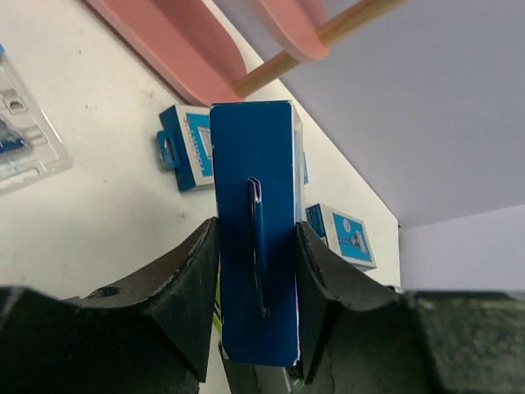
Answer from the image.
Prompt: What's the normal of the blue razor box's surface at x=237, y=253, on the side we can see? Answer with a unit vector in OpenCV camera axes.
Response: (-0.20, 0.11, -0.97)

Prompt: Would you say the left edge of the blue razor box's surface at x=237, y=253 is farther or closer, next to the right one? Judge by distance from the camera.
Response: farther

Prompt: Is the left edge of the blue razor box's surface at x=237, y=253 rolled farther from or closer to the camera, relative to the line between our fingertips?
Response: farther

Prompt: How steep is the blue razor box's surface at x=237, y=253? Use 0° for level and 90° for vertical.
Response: 64 degrees

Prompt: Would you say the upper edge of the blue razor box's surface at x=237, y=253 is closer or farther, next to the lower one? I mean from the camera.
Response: closer

